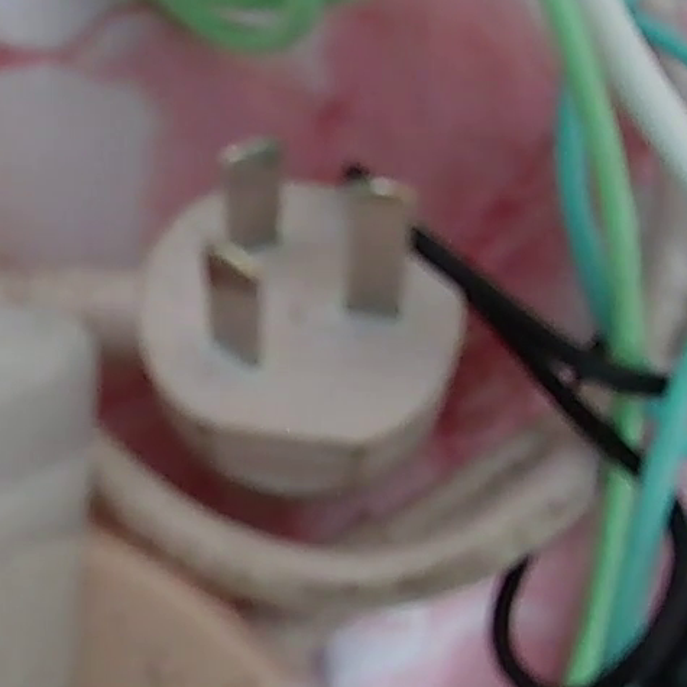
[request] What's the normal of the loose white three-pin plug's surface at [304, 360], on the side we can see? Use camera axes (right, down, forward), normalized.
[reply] (0.12, -0.38, -0.92)
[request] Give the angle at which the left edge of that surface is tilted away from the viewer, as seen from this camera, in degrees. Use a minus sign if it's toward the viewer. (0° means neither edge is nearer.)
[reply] -5
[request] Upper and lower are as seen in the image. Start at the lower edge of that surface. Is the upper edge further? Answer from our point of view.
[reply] yes
